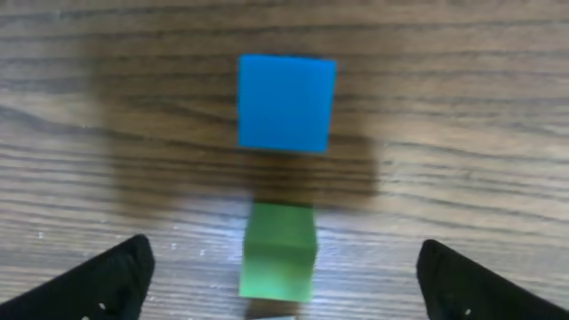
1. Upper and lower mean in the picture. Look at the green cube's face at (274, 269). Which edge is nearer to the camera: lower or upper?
Upper
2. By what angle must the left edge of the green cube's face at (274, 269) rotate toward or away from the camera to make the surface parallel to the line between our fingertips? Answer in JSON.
{"turn": "away", "degrees": 1}
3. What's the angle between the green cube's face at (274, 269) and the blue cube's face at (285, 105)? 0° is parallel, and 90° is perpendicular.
1°
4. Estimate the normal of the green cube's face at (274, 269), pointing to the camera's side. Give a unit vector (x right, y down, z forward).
(0.00, 0.33, -0.94)
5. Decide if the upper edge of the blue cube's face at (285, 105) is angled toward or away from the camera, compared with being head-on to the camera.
Toward
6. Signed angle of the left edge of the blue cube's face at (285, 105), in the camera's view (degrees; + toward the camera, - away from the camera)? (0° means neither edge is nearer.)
-1
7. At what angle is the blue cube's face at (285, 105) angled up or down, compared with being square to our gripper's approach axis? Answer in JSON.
{"direction": "up", "degrees": 9}
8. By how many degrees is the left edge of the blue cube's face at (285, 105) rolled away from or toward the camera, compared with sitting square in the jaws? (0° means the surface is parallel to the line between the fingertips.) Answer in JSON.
{"direction": "none", "degrees": 0}
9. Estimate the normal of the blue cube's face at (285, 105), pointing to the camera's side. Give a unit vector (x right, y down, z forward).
(-0.02, 0.33, -0.95)
